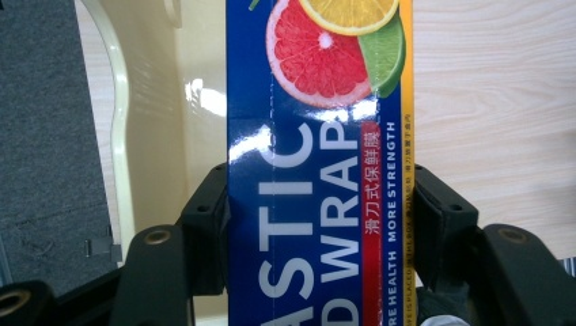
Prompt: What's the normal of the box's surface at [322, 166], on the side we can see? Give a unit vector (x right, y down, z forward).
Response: (0.03, -0.01, -1.00)

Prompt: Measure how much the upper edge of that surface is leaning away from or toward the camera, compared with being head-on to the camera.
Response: 0°

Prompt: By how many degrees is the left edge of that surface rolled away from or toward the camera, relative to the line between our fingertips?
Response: Toward the camera by 2°

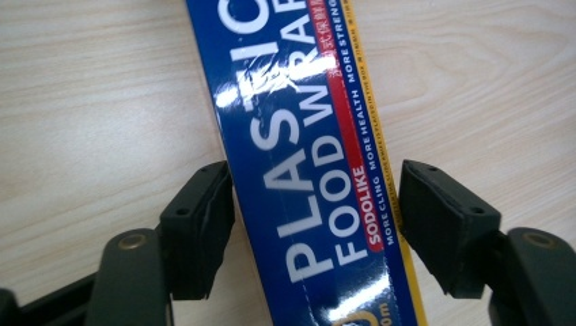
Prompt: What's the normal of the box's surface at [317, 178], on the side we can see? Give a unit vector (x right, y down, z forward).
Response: (0.19, -0.01, -0.98)

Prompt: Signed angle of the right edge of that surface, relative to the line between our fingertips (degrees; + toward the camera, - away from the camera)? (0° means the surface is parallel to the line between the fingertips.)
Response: -11

